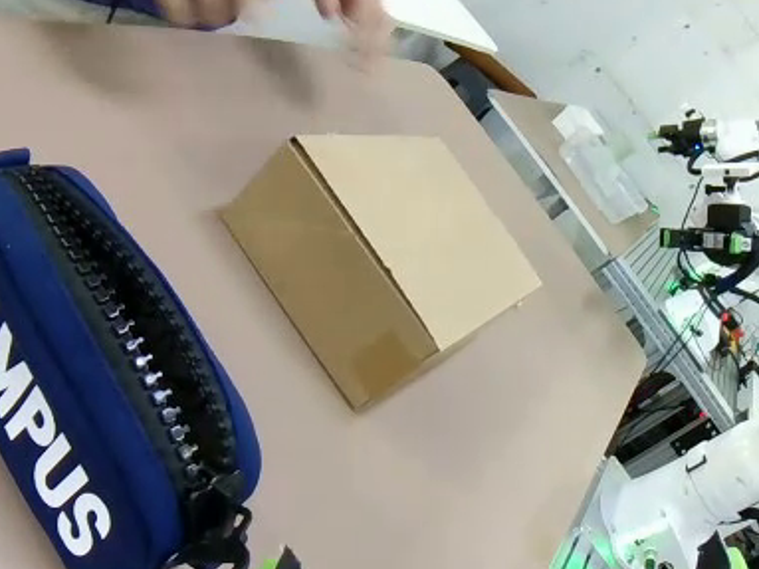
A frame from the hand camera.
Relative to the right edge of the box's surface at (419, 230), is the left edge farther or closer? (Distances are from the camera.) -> Closer.
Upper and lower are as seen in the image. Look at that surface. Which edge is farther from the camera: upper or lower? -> Upper.
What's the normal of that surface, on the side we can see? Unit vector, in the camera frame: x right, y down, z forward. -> (0.63, -0.60, -0.49)
